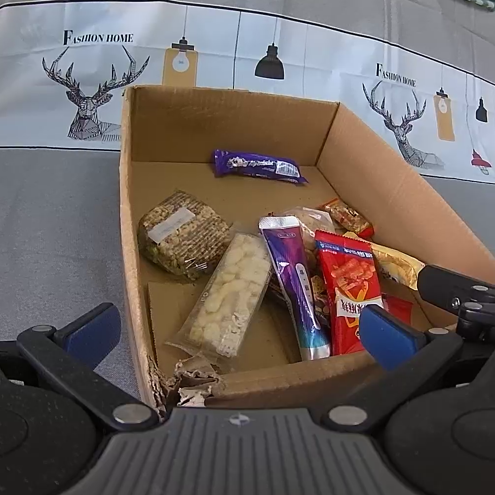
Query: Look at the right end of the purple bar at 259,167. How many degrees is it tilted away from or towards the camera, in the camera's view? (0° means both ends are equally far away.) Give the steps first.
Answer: Ends: right 307,173; left 212,161
Axis, left to right (right, down, forward): (0.98, 0.09, 0.18)
Result: 11 degrees away from the camera
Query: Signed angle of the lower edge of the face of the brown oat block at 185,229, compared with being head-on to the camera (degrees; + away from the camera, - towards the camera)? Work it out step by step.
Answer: Normal (right, down, forward): (0.29, -0.64, -0.71)
Result: -43
